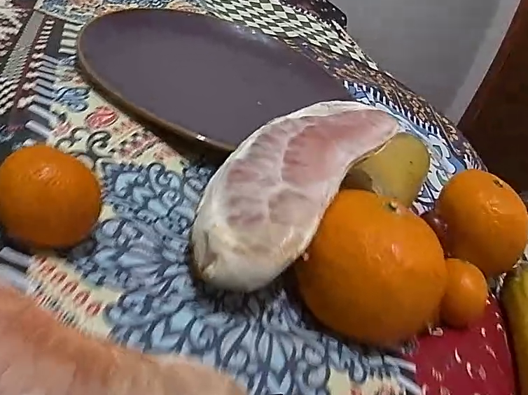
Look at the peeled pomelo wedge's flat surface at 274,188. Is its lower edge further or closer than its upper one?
closer
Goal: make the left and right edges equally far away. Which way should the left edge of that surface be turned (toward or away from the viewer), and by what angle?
turn it 2 degrees toward the viewer
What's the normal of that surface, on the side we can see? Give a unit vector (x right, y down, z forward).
(-0.04, -0.69, -0.72)
